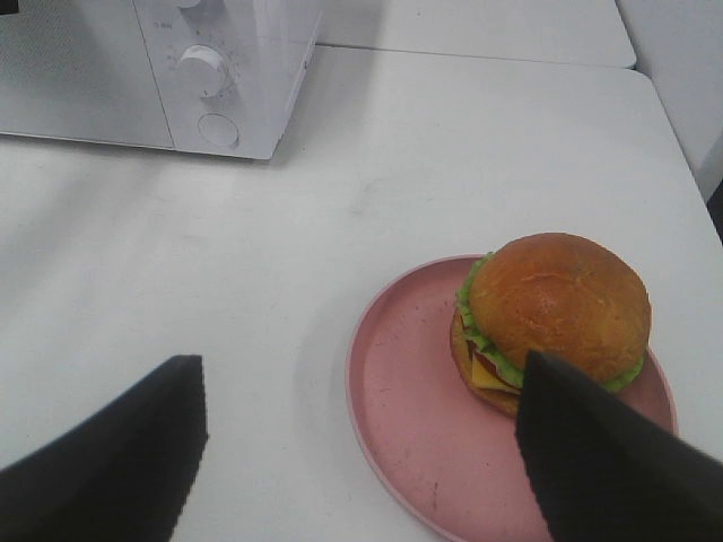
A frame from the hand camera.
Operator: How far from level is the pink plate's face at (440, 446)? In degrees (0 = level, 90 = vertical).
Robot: 1 deg.
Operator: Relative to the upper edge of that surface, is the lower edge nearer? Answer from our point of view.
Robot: Yes.
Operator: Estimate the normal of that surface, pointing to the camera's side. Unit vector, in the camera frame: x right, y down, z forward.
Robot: (0.03, -0.62, -0.78)
